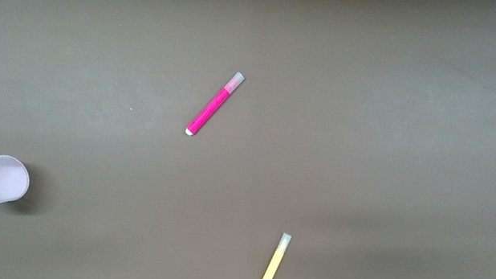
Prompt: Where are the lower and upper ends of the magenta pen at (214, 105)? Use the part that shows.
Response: (187, 134) and (241, 75)

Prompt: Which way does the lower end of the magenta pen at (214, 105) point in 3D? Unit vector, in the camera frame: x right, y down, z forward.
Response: [-0.68, 0.73, -0.08]

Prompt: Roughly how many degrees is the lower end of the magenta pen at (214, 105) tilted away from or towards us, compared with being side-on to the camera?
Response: 5 degrees towards

